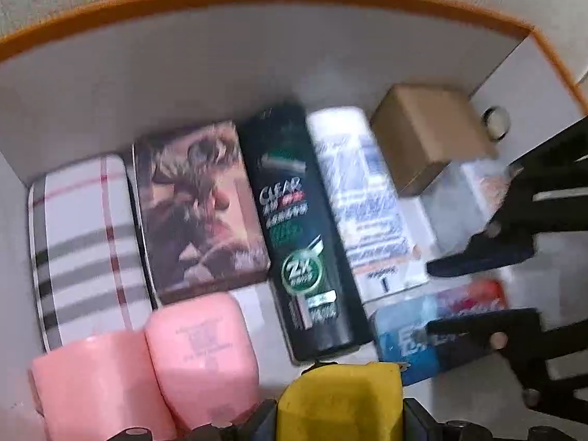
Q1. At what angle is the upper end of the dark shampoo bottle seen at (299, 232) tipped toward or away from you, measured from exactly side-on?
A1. 20 degrees away

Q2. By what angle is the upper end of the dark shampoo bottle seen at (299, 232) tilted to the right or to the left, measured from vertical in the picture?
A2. 15 degrees left

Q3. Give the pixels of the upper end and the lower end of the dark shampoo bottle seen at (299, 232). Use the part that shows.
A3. (267, 107) and (334, 357)

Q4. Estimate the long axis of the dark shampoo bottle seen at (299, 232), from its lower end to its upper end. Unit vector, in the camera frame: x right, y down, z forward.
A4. [-0.24, -0.91, 0.33]

